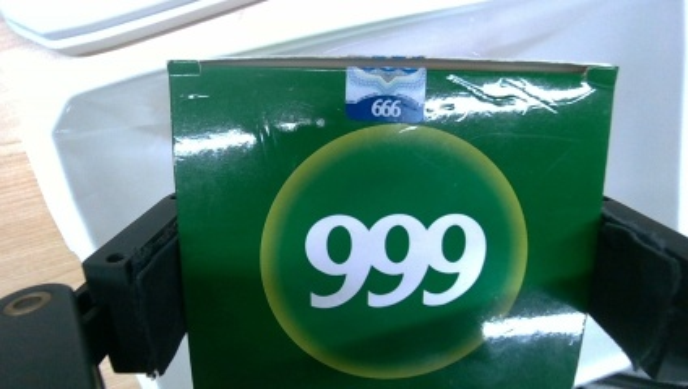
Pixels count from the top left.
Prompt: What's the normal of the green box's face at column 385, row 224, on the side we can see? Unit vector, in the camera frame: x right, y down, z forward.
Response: x=0.06, y=0.16, z=-0.99

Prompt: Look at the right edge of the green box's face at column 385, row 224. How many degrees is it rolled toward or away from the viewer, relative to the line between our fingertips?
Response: 3° away

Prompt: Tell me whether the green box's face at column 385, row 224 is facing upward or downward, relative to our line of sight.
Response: Down

